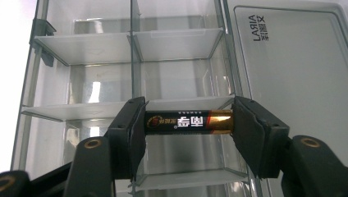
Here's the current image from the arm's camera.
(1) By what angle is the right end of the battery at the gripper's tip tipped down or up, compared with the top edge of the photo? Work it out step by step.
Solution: Ends: right 232,122; left 144,122
Result: 0°
